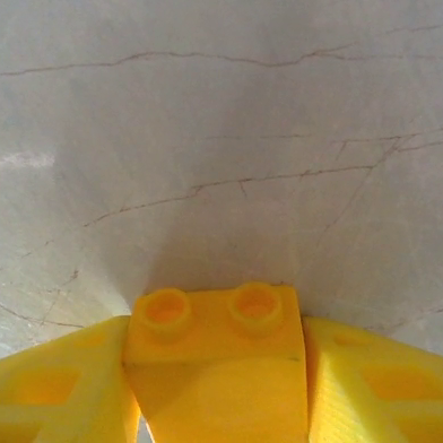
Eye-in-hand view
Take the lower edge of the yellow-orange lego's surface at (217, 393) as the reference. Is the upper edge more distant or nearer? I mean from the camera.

nearer

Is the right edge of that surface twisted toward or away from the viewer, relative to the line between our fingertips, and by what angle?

toward the viewer by 2°

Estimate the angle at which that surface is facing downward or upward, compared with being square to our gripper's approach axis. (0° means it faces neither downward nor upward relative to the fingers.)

downward by 4°

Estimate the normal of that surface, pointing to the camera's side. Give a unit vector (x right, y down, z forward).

[-0.02, 0.60, -0.80]

